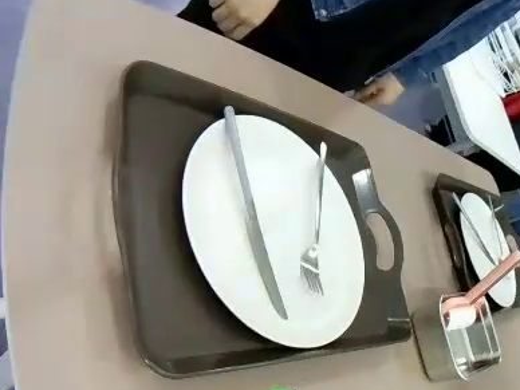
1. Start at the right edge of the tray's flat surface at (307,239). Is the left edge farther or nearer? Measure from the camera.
Nearer.
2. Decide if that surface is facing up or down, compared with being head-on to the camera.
Up.
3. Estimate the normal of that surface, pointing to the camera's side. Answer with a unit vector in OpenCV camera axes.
x=0.60, y=-0.38, z=-0.70
